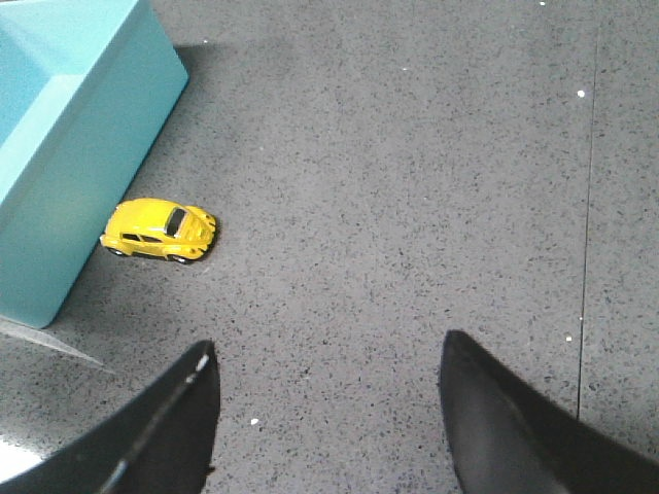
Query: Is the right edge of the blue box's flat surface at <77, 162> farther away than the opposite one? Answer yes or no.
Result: yes
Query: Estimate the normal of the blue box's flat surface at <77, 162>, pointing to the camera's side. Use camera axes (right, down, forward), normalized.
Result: [0.93, 0.17, -0.31]
